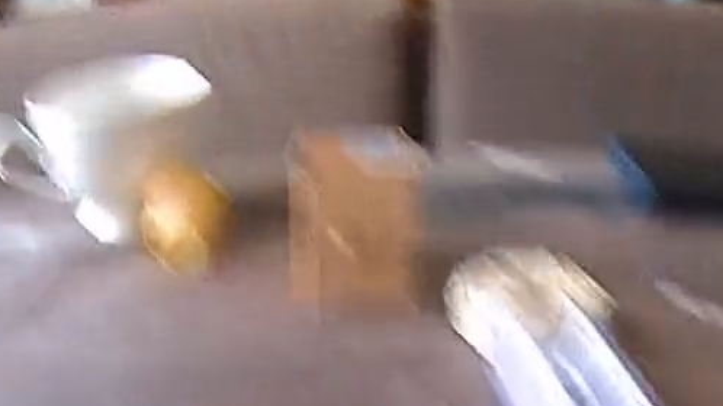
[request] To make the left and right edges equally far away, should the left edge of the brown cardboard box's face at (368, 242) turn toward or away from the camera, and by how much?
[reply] Turn it 1 deg toward the camera
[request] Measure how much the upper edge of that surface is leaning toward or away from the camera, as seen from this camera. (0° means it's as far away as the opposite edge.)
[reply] 27 deg toward
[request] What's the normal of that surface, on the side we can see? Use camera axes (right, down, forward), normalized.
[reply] [-0.03, 0.41, -0.91]
